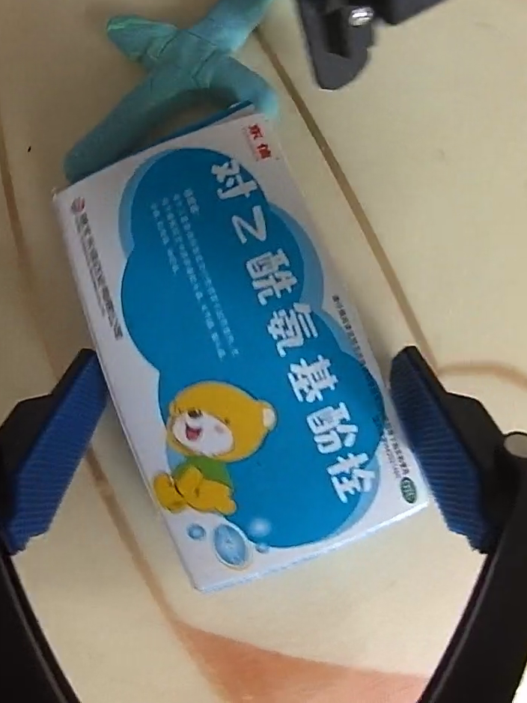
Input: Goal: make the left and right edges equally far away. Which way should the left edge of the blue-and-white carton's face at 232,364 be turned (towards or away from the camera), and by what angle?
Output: Turn it towards the camera by 4°.
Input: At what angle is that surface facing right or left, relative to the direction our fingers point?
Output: Left by 2°.
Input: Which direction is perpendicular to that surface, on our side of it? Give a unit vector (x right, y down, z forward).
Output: x=0.00, y=-0.01, z=-1.00
